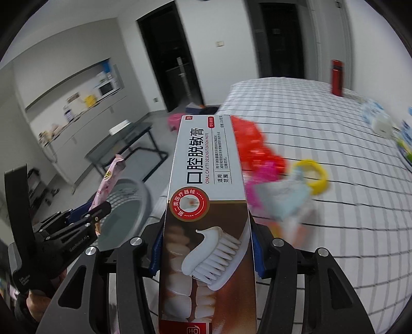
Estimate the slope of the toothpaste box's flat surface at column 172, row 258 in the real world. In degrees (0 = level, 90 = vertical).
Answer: 18°
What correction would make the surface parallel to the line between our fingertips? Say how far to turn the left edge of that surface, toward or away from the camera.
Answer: turn it away from the camera by 1°
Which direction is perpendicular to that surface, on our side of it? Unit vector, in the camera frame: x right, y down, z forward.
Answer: [0.01, -0.59, -0.81]
